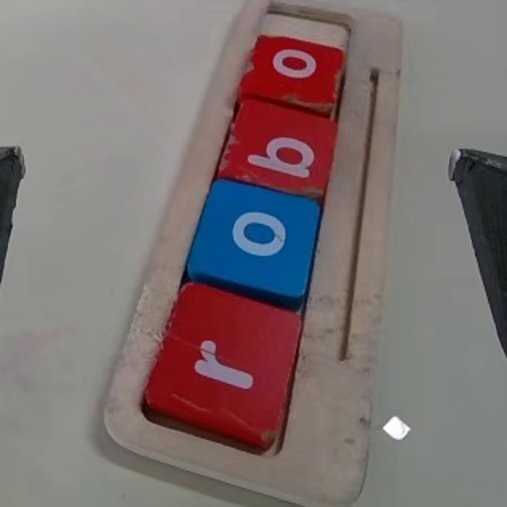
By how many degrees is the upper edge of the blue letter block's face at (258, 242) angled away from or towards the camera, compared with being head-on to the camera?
31 degrees away.

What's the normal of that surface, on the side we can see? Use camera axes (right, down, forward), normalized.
(0.10, -0.50, -0.86)

